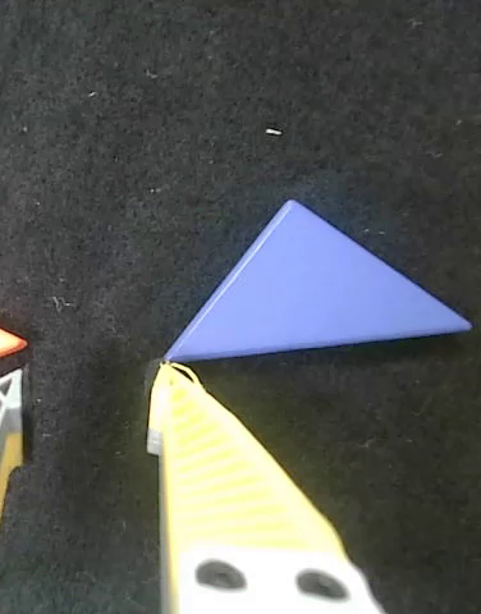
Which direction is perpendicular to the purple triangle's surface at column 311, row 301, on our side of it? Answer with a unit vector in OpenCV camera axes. [0.16, -0.08, -0.98]
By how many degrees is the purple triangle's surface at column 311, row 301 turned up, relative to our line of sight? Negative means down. 6
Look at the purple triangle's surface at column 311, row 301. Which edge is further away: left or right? right
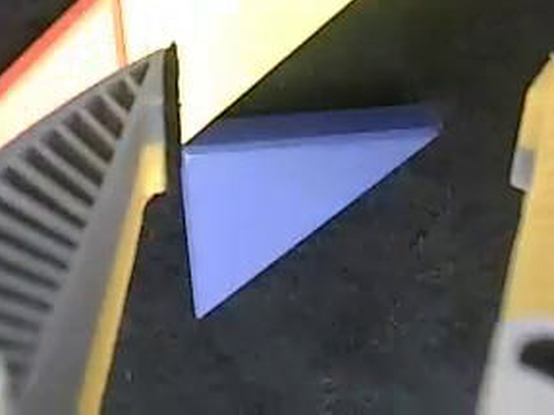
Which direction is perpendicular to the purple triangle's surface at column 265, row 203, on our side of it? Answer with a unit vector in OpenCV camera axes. [0.11, 0.75, -0.65]
